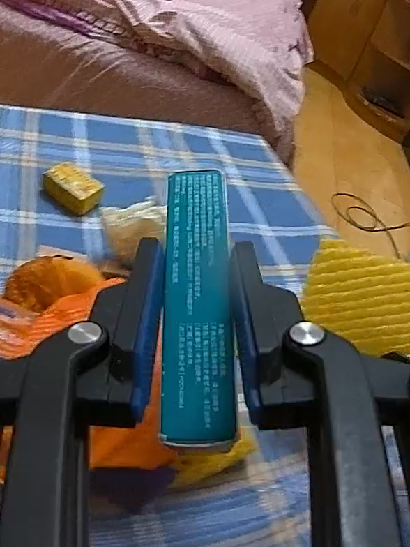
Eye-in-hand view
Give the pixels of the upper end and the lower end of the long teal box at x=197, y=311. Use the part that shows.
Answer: x=196, y=170 and x=198, y=451
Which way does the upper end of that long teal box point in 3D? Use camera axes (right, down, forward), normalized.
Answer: [-0.02, -0.85, 0.52]
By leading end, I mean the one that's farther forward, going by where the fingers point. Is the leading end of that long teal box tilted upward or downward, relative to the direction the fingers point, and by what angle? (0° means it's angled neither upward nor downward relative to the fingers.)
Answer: 26° upward.
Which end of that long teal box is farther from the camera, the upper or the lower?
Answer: The upper end.
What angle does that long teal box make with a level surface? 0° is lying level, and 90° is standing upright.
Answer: 11°.
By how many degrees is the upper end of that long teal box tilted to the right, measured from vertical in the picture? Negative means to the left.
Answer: -1
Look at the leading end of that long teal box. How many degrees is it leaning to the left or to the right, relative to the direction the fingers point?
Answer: 1° to the left.
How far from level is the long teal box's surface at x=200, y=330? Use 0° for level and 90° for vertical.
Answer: 25°.
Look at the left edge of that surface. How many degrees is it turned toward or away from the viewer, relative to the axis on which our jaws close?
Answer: 5° away from the viewer.
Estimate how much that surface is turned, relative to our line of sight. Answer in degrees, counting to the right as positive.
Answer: -4
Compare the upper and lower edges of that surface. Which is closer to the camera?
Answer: The lower edge.
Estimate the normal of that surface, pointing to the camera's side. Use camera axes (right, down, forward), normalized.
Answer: [-0.06, -0.52, -0.85]
